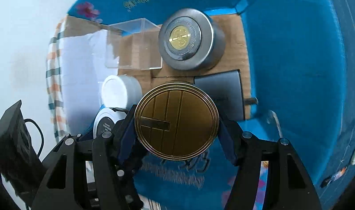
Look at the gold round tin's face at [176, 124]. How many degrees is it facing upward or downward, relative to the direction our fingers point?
26 deg up.
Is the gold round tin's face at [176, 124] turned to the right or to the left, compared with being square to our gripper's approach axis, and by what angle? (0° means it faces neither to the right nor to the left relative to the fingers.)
5 deg left.
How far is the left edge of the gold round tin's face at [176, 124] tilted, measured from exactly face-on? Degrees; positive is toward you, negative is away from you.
-4
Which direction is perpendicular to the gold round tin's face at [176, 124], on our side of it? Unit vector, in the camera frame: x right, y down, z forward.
(-0.06, 0.05, -1.00)
